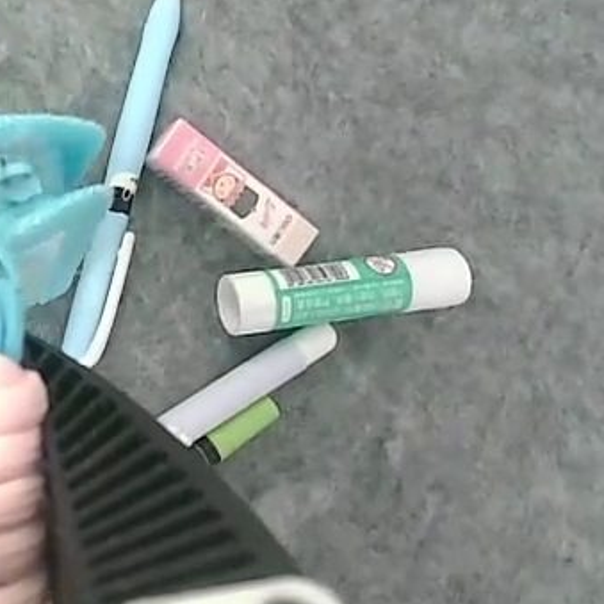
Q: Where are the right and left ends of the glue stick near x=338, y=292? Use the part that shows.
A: x=471, y=275 and x=218, y=306
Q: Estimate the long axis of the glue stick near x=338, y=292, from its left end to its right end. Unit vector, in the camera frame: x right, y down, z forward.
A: (0.89, -0.13, 0.44)
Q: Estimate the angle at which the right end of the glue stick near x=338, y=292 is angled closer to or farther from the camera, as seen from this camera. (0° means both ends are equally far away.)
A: 29° farther from the camera
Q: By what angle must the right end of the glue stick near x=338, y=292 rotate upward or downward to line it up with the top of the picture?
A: turn it 7° downward
